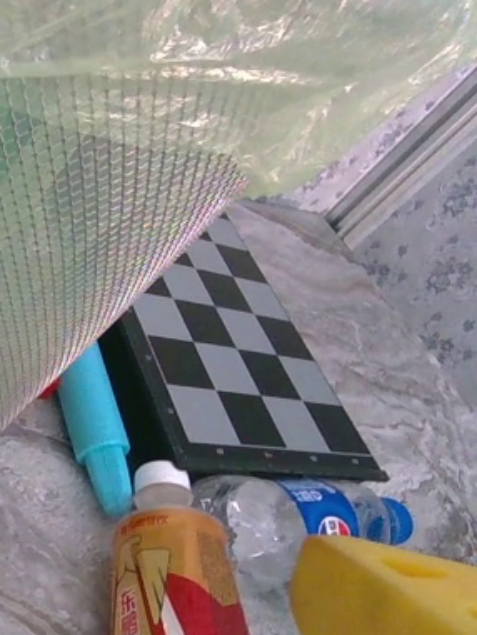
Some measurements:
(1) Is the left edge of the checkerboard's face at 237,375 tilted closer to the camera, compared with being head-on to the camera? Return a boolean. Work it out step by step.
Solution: Normal (right, down, forward): x=0.62, y=-0.63, z=-0.47
Result: True
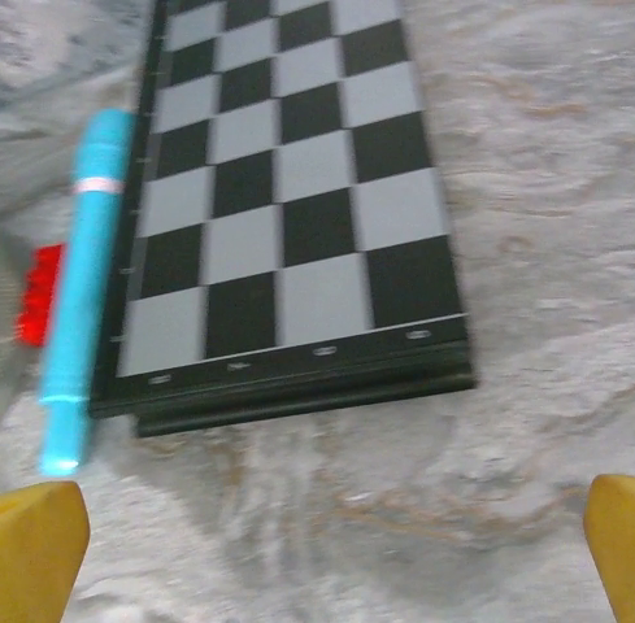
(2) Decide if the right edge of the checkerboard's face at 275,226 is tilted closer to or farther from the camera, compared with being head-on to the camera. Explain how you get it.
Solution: Normal (right, down, forward): x=-0.30, y=-0.43, z=-0.85
Result: Closer.
